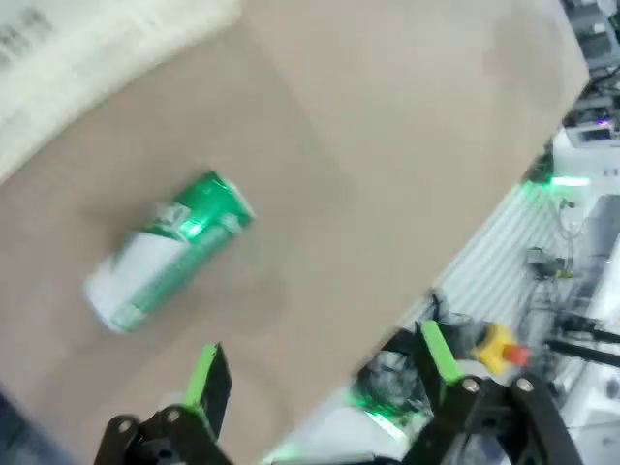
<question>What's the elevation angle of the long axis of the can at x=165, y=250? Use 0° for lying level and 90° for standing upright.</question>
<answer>1 deg</answer>
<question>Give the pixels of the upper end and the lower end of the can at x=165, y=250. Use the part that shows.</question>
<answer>x=233, y=185 and x=100, y=319</answer>
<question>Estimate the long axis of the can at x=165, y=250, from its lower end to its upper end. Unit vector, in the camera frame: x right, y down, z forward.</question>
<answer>[0.68, -0.69, 0.25]</answer>
